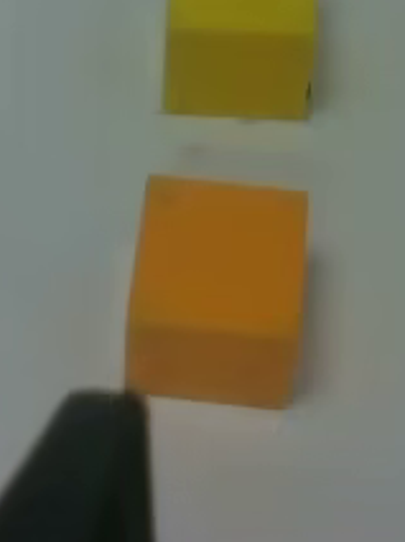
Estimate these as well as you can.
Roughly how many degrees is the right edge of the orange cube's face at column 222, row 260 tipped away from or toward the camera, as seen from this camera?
Away by 4 deg.

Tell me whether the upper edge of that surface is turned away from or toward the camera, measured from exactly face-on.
Away.

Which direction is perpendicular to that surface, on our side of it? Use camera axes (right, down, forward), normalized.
x=0.05, y=-0.49, z=-0.87

